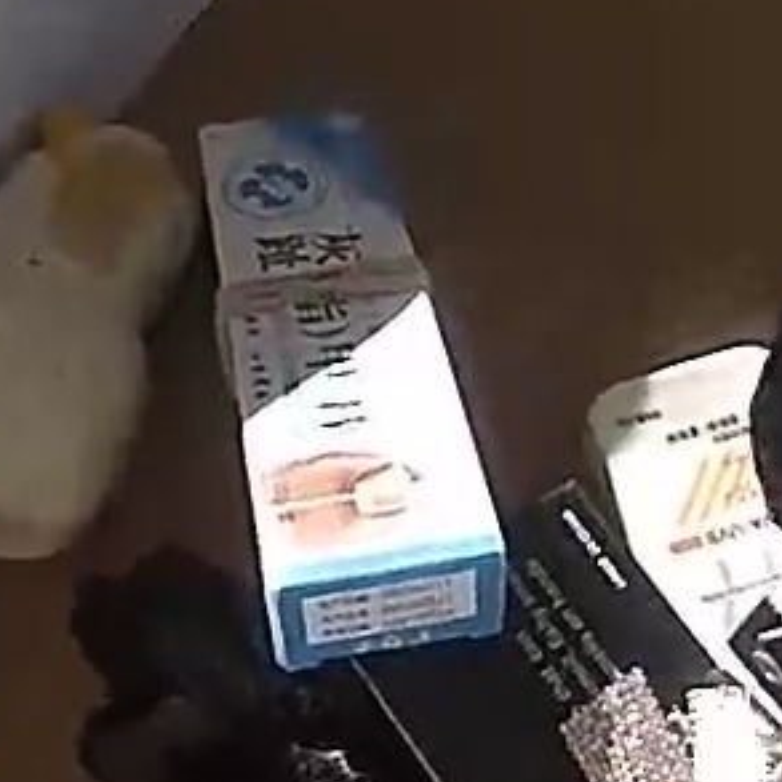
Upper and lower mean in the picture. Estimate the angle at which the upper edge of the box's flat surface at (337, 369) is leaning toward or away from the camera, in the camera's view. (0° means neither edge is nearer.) away by 47°
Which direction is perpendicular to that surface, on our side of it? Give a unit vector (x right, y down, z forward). x=-0.03, y=-0.72, z=-0.70
